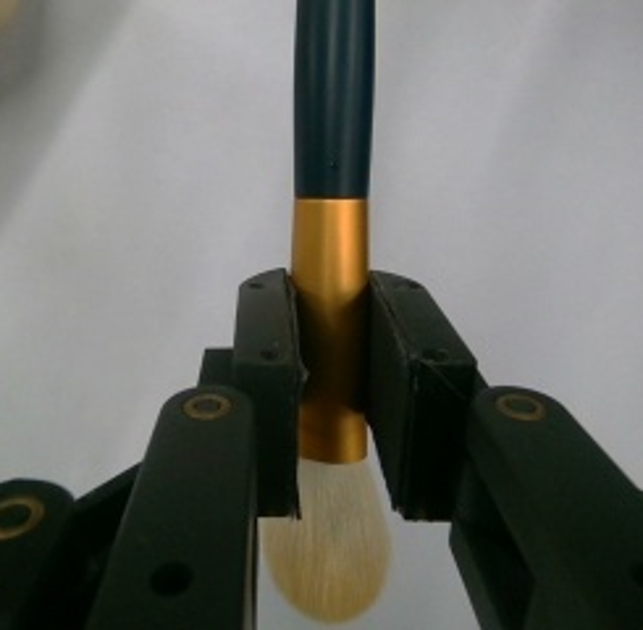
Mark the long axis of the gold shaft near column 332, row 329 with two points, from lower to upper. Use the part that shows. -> column 335, row 460 and column 329, row 199
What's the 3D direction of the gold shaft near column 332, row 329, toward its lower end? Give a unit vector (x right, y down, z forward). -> x=0.03, y=0.97, z=0.24
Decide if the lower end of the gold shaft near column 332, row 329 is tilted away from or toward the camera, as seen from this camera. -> away
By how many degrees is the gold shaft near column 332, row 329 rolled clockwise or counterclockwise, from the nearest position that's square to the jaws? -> counterclockwise by 3 degrees
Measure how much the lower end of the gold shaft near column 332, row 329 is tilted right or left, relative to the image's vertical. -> right by 1 degree
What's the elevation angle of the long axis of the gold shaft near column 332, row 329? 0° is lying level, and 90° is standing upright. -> 21 degrees
